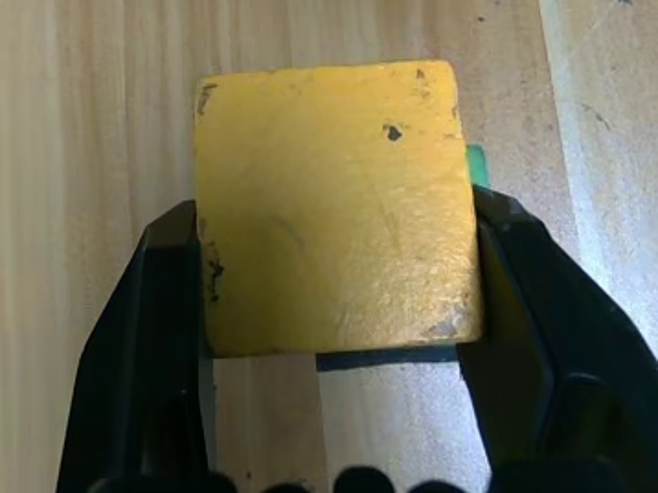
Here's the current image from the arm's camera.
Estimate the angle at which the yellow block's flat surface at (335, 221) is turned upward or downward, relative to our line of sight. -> up by 8 deg
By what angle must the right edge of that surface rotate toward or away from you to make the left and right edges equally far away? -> turn it toward me by 4 deg
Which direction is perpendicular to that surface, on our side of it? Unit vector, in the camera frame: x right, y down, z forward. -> [0.06, -0.10, -0.99]
